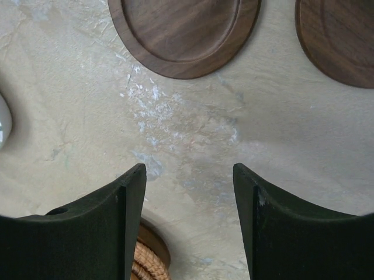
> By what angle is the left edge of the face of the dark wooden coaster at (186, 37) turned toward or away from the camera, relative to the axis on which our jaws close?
away by 14 deg
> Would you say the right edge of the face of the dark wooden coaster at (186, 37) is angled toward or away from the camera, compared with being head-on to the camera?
toward
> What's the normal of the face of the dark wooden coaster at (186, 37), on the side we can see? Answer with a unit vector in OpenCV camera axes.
(-0.26, 0.44, -0.86)
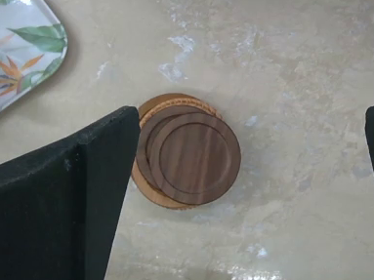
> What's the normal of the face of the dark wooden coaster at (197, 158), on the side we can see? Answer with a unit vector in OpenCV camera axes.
(-0.06, -0.03, -1.00)
